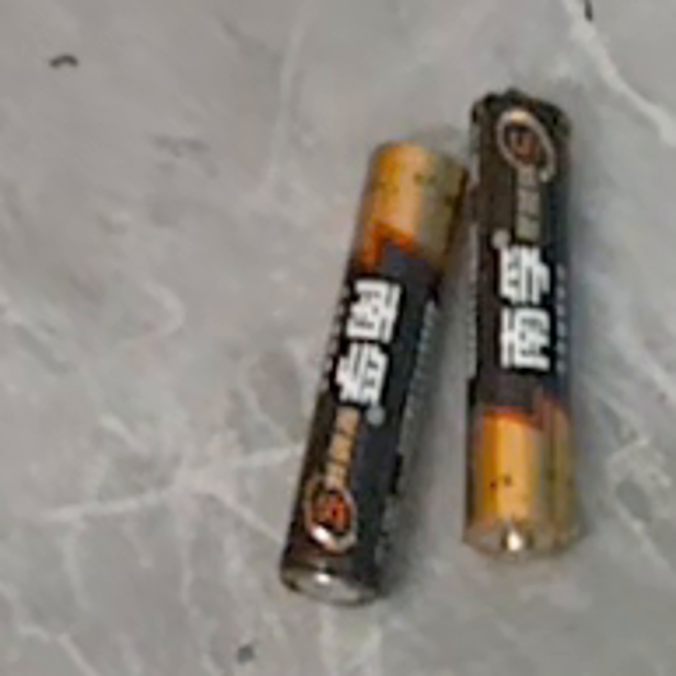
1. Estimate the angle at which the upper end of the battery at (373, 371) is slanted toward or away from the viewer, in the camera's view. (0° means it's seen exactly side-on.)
19 deg away
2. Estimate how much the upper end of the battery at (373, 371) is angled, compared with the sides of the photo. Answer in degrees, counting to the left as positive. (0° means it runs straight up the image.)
-12
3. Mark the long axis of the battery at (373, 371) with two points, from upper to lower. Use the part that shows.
(422, 142) and (324, 598)
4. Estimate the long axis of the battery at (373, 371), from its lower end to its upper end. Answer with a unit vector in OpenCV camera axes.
(0.22, -0.92, 0.33)
